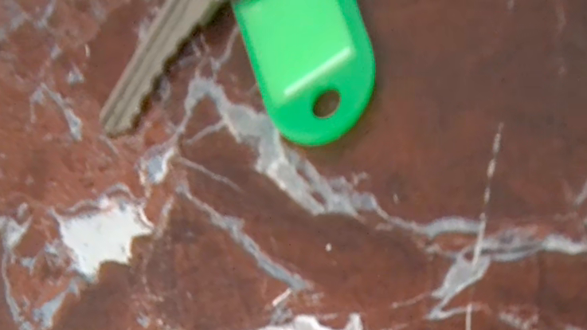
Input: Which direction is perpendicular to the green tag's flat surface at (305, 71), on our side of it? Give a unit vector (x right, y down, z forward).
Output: (-0.34, -0.39, -0.85)
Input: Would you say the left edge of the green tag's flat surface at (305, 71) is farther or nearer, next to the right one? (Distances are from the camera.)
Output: Farther.
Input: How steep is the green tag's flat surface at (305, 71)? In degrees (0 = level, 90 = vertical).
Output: 6°.
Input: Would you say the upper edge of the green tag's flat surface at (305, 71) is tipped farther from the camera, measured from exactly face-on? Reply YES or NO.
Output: YES
